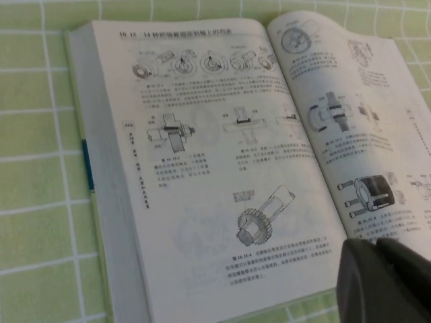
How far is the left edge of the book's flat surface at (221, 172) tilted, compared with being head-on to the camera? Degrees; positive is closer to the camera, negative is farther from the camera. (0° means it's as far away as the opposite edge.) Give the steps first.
Normal (right, down, forward): [0.26, -0.51, -0.82]
Result: 18

